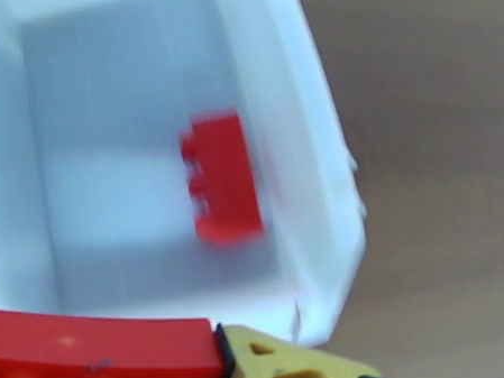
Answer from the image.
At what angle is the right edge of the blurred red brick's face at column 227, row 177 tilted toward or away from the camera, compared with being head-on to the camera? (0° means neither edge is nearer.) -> away from the camera by 5 deg
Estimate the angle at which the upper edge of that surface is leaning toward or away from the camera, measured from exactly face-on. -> away from the camera by 5 deg
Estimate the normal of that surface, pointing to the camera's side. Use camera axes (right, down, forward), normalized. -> [0.14, -0.06, -0.99]
